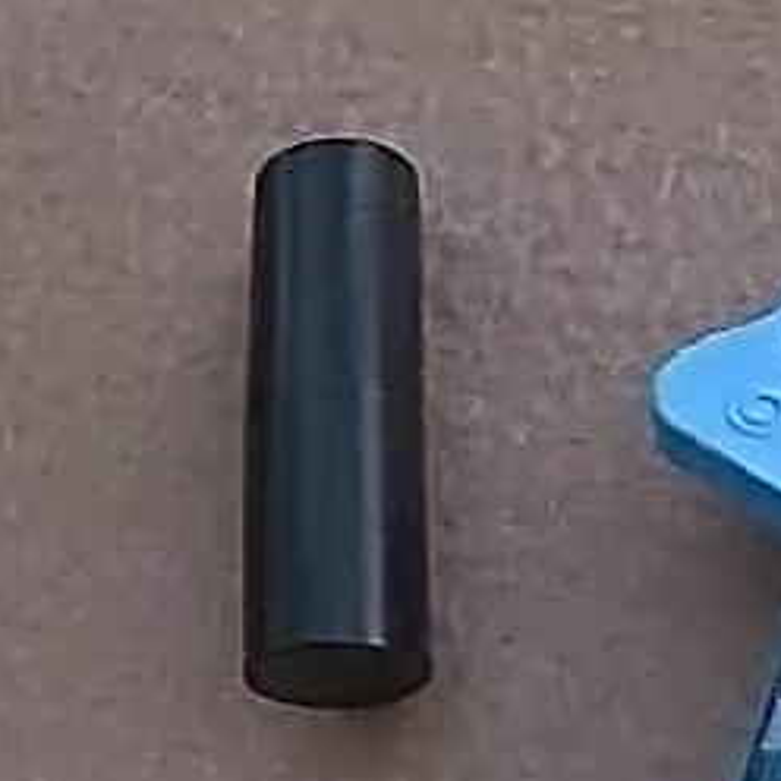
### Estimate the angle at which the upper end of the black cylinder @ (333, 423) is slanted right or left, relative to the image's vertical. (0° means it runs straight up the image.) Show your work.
Ends: upper (330, 136); lower (343, 710)
Result: 1° left.

